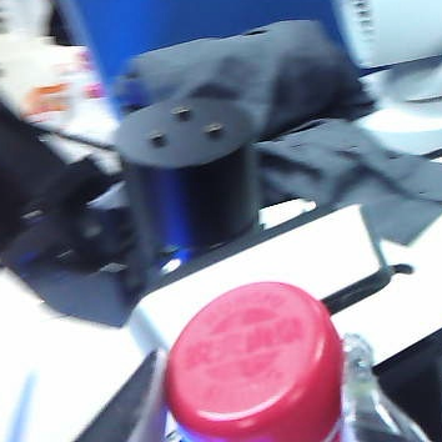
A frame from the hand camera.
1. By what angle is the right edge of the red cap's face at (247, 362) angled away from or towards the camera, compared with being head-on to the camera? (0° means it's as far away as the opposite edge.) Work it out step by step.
Normal (right, down, forward): [-0.20, -0.77, -0.60]
Result: towards the camera by 13°
